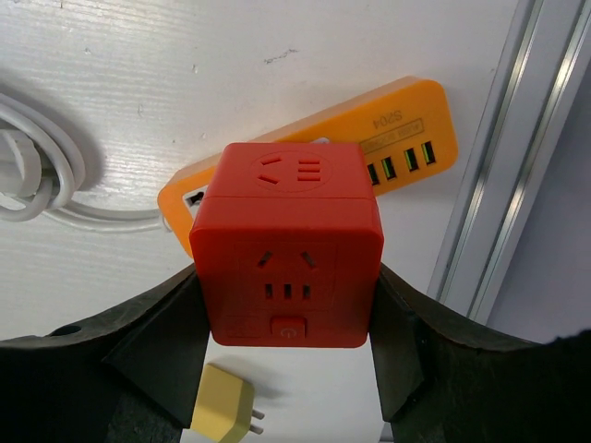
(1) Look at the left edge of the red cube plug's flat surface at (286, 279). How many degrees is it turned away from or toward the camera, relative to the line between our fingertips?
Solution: 0 degrees
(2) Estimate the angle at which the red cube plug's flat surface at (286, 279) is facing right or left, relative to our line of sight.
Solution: 4 degrees left
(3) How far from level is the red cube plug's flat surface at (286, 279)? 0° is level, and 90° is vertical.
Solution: 8 degrees
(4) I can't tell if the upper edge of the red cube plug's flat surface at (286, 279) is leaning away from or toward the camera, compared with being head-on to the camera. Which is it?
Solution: toward
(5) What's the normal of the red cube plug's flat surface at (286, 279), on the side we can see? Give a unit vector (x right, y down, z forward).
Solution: x=-0.03, y=0.53, z=-0.85
